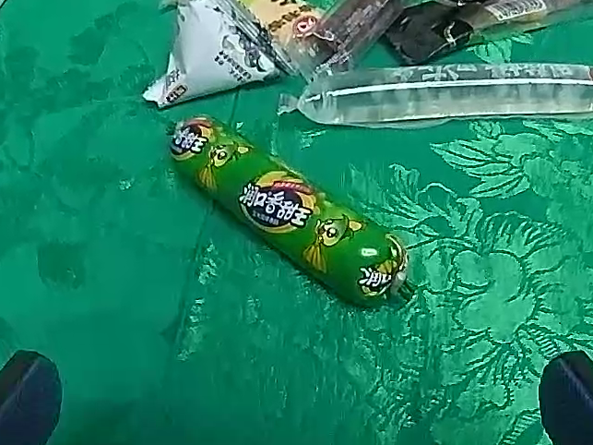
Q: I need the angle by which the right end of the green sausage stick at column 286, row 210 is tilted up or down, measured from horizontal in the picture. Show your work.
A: Ends: right column 398, row 293; left column 175, row 126
Result: down by 37°
